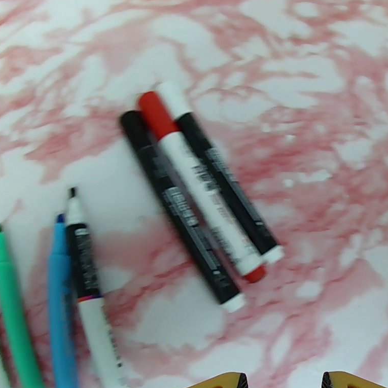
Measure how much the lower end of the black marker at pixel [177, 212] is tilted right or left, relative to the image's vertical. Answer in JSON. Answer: {"direction": "right", "degrees": 30}
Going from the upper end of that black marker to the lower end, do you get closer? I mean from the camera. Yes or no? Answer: Yes
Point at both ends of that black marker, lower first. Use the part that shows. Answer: [237, 309] and [125, 112]
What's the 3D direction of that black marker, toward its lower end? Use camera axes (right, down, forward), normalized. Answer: x=0.50, y=0.83, z=-0.25
